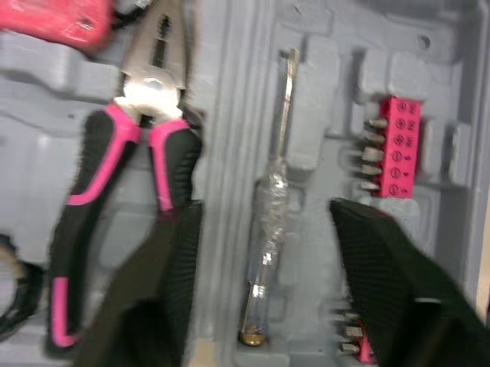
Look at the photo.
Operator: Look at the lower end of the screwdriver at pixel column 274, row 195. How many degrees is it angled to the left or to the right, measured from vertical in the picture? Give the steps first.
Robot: Ends: lower column 254, row 346; upper column 293, row 49
Result: 7 deg left.
